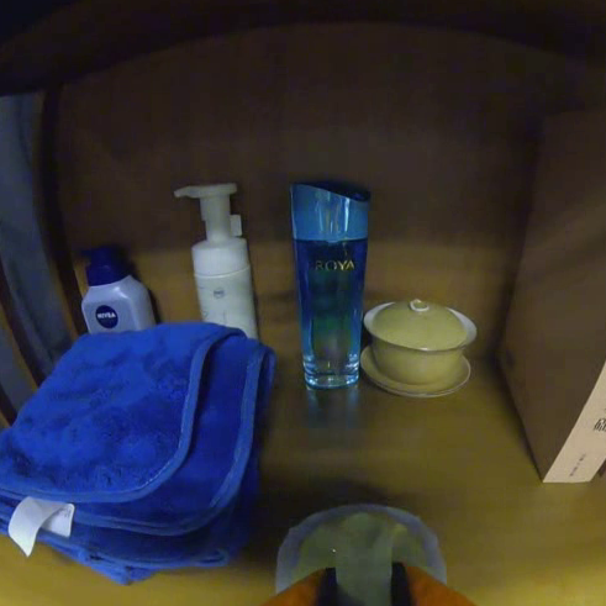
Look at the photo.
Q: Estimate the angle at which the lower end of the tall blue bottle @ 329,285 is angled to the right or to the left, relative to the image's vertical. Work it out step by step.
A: Ends: lower 328,389; upper 333,182
Result: 1 degree left.
